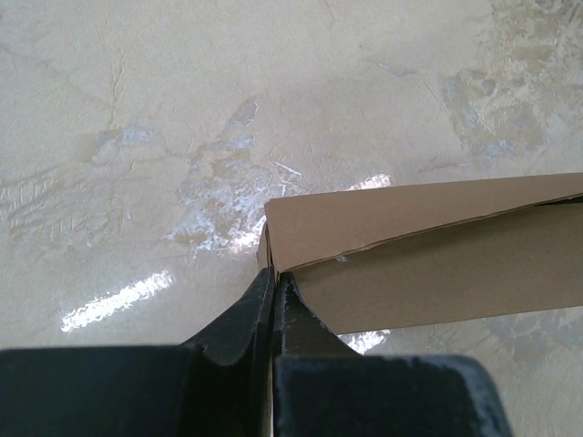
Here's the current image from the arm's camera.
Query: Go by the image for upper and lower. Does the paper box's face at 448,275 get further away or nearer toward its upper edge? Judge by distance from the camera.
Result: Further away
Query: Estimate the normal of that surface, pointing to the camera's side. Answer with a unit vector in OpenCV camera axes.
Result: x=0.01, y=-0.28, z=-0.96
